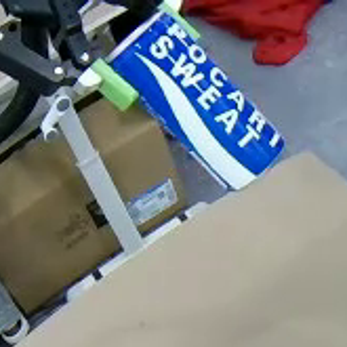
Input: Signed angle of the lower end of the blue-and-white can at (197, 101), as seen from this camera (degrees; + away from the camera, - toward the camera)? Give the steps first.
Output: Ends: lower (259, 173); upper (134, 31)
Axis, upper to lower (right, down, forward): [0.67, 0.71, 0.22]
Result: 10
